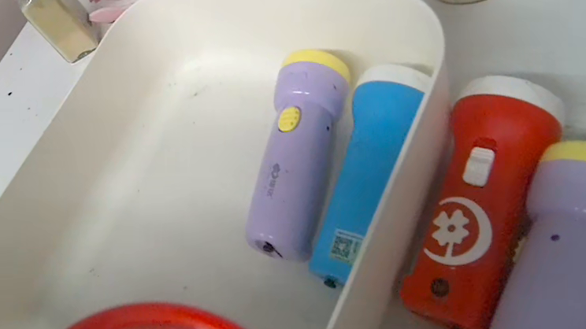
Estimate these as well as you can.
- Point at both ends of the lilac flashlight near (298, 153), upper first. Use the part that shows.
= (318, 50) and (277, 257)
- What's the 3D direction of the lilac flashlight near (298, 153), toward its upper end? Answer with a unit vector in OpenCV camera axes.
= [0.20, -0.91, 0.37]
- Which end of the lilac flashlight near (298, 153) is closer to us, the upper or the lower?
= The lower end
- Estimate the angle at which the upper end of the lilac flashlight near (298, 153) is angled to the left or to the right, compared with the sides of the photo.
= To the right by 11°
